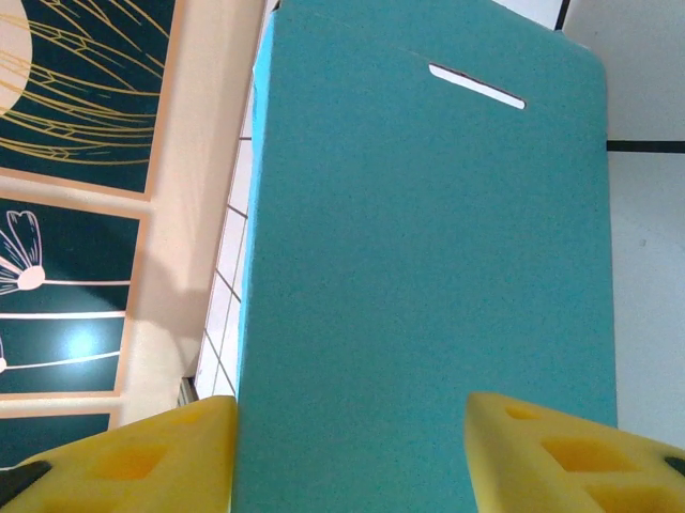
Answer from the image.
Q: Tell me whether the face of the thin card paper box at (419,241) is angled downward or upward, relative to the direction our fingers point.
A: Up
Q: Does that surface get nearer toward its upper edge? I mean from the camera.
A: No
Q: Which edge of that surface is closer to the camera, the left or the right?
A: Left
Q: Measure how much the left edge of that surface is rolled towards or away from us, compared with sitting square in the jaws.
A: Towards by 30 degrees
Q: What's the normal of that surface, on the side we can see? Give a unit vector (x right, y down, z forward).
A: [0.48, -0.10, -0.87]
